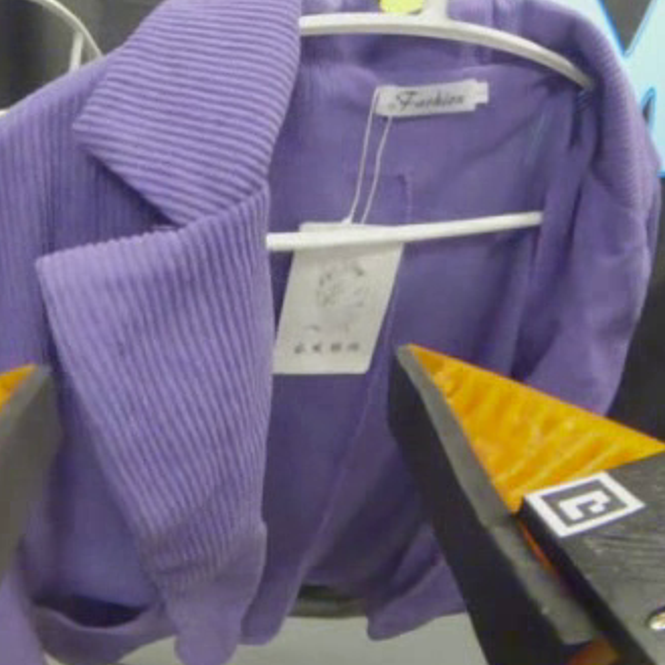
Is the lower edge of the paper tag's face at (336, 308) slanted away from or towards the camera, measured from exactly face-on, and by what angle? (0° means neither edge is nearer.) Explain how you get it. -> Normal (right, down, forward): [0.27, 0.62, -0.74]
Result: away from the camera by 37°
